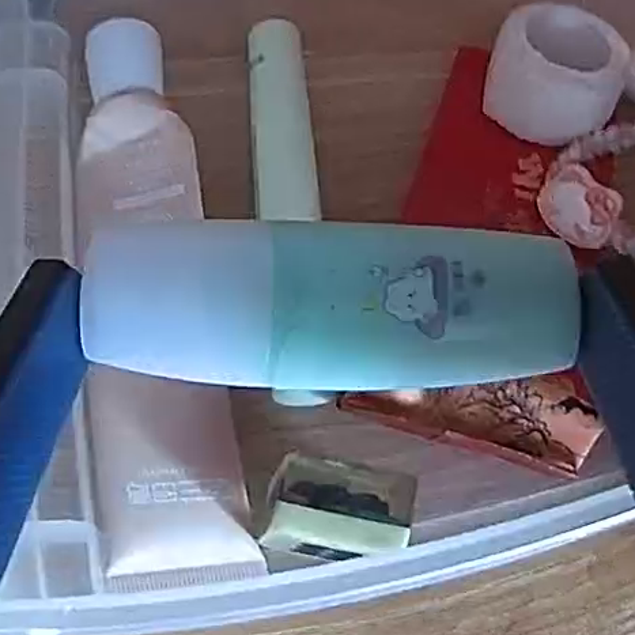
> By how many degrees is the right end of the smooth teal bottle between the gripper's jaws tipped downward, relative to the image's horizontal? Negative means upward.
1
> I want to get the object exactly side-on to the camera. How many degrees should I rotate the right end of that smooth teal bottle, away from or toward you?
turn it toward me by 3 deg
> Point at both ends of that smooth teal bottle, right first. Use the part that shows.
<580, 304> and <80, 297>
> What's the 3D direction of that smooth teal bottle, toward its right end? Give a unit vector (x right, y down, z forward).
(1.00, 0.02, 0.03)
